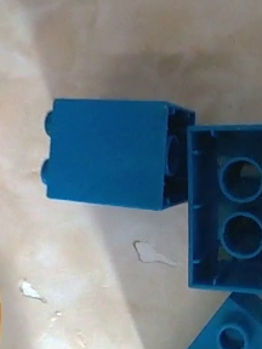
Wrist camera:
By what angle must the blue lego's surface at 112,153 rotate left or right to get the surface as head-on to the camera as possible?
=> Turn it 24 deg right
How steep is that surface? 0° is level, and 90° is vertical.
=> 0 deg
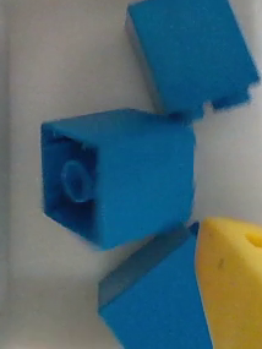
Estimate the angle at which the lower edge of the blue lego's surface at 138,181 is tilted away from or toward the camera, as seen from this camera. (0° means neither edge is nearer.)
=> 7 deg away
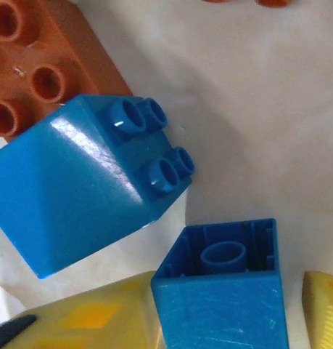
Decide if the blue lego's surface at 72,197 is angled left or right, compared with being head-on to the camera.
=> Left
